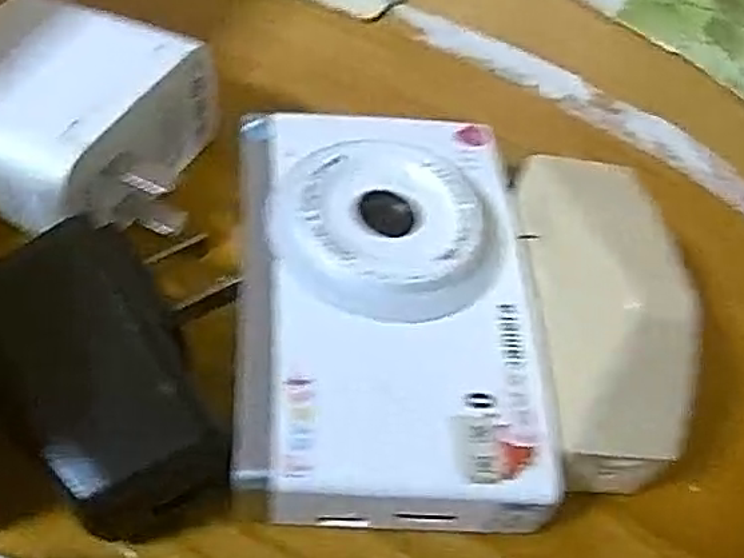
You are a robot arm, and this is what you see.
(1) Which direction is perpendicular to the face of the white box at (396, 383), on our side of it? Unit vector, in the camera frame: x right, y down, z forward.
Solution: x=0.10, y=-0.59, z=-0.80
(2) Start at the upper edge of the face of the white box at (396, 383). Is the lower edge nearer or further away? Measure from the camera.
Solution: Nearer.
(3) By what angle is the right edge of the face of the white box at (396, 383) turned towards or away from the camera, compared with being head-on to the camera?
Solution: 9 degrees away.
